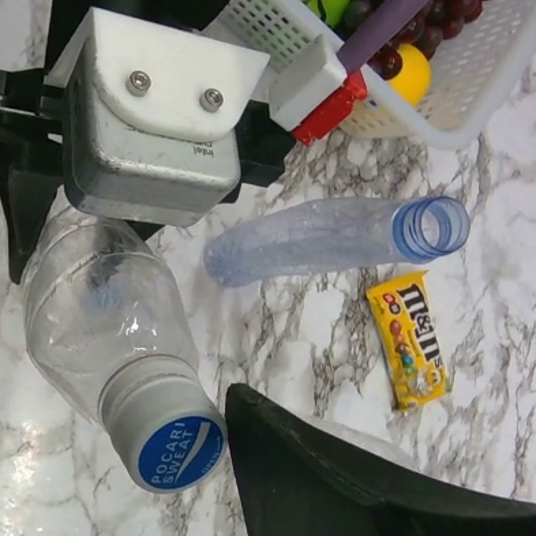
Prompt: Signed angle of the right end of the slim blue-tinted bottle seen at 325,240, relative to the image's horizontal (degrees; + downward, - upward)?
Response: -9

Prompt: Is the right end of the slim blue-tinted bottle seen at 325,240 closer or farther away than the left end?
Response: closer

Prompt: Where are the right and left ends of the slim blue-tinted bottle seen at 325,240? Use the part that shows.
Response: 469,219 and 203,258

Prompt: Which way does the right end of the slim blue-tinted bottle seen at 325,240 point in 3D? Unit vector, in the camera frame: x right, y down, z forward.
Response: x=0.56, y=-0.05, z=-0.83

